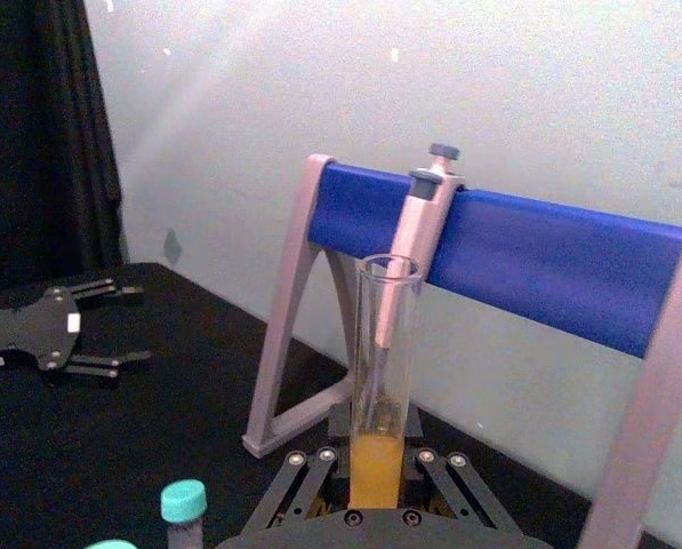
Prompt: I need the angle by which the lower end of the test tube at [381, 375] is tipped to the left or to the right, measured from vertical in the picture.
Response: 4 degrees left

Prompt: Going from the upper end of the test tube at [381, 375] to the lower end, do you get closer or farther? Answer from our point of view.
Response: farther

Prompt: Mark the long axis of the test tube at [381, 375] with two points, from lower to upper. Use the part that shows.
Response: [373, 509] and [389, 255]

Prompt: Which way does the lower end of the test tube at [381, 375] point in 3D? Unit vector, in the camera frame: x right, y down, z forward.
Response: [-0.01, 0.91, 0.41]

